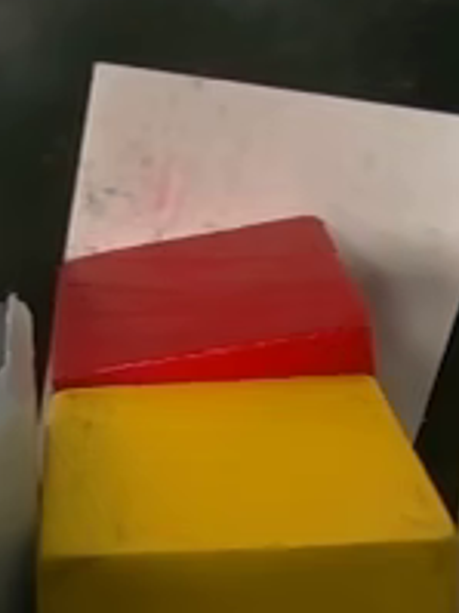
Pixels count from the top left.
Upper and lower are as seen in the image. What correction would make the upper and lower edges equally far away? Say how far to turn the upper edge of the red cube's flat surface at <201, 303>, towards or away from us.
turn it 67 deg towards us
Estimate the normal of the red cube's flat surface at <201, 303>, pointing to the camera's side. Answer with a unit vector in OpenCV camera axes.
(-0.12, -0.91, -0.39)
